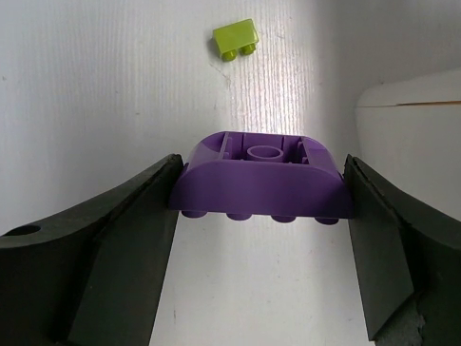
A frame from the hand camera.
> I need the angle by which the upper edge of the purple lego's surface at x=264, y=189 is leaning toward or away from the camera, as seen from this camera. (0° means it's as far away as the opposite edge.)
toward by 20°
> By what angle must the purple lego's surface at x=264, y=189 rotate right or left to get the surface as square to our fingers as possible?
turn it left by 8°
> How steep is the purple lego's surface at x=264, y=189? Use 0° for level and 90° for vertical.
10°
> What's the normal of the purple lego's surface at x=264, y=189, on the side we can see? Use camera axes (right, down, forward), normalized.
(-0.03, 0.29, -0.96)
